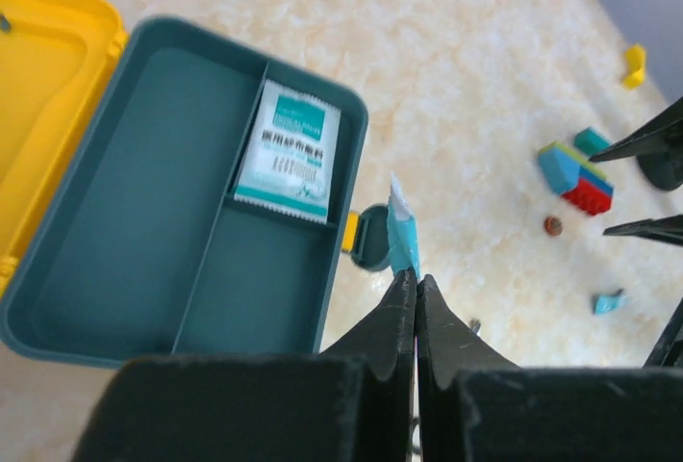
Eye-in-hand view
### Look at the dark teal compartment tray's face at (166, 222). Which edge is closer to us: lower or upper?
Lower.

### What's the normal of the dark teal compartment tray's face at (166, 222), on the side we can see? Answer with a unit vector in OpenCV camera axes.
(0.27, -0.27, -0.92)

